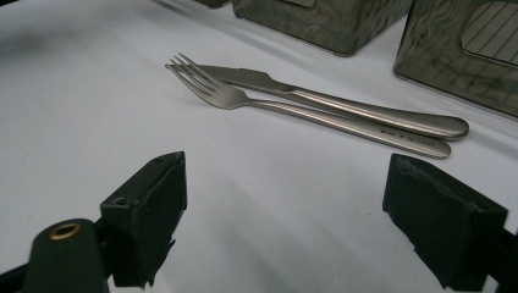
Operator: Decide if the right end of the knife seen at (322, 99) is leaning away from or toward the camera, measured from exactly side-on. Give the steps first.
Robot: Ends: right (466, 137); left (200, 67)
Axis, left to right (right, down, forward): (0.85, 0.32, -0.41)
Result: toward
